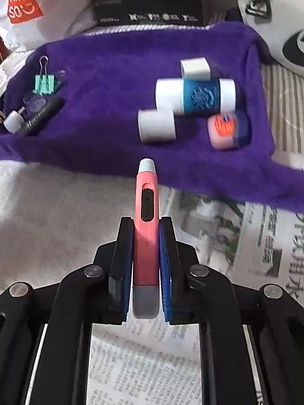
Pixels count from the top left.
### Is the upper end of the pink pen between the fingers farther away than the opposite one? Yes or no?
Yes.

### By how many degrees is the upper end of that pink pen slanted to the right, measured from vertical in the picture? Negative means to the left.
0

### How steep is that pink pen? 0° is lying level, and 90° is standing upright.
0°.

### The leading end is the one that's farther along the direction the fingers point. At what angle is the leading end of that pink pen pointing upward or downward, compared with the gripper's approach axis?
Up by 38°.

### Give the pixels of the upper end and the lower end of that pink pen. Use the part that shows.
(146, 159) and (146, 318)

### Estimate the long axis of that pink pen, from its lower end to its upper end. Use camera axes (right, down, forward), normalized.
x=-0.01, y=-0.88, z=0.47

